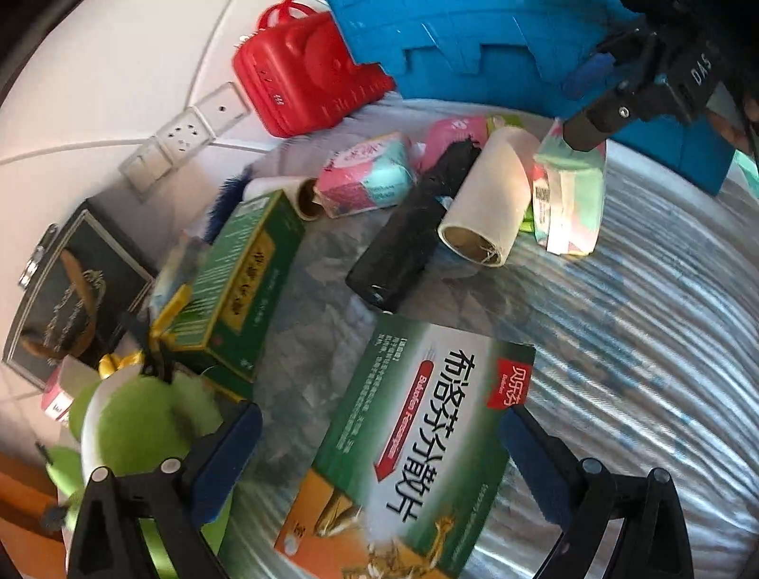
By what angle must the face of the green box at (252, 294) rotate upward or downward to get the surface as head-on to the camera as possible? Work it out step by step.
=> Normal (right, down, forward): x=0.94, y=-0.11, z=-0.34
Result: turn it 10° down
